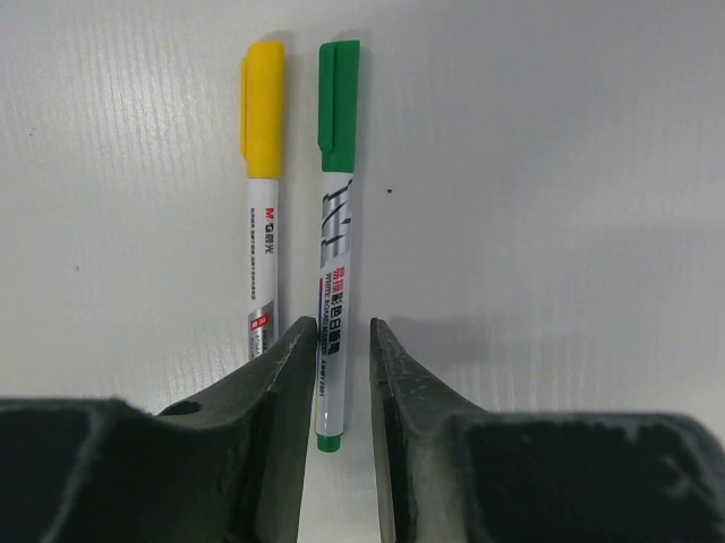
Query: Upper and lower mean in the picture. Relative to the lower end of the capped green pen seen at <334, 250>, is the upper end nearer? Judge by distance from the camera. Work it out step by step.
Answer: Ends: upper <340, 39>; lower <330, 451>
Axis, lower to upper (right, down, forward): [0.04, -0.98, -0.19]
Result: yes
